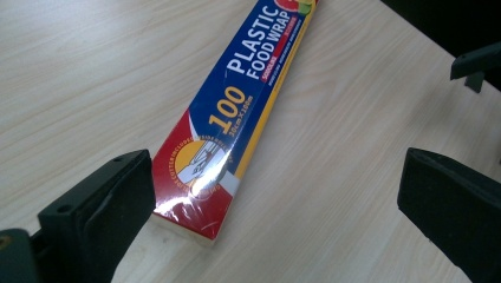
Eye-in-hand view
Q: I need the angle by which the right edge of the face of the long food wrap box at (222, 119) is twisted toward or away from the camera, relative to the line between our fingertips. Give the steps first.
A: Normal (right, down, forward): [0.17, -0.43, -0.88]
Line between the fingertips: [1.00, 0.01, 0.00]
Result: Away by 10°
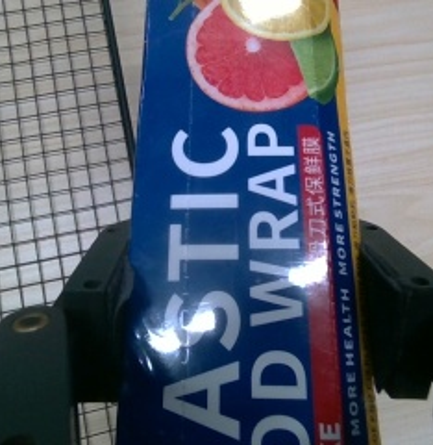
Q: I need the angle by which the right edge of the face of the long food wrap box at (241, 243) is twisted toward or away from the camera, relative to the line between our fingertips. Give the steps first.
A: Normal (right, down, forward): [-0.02, -0.30, -0.95]
Line between the fingertips: [1.00, 0.01, 0.04]
Result: Toward by 3°
